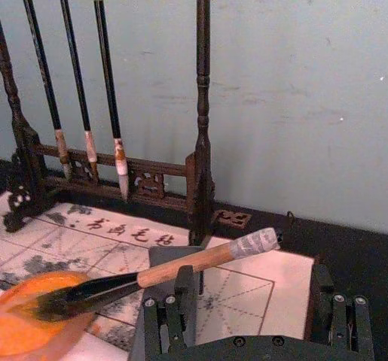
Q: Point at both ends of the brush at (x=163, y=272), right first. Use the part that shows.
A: (x=280, y=233) and (x=10, y=322)
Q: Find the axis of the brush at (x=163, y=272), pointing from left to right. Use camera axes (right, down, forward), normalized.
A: (0.81, -0.37, -0.46)
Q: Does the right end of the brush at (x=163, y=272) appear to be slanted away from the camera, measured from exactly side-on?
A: no
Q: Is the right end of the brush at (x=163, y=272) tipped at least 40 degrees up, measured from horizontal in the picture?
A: no
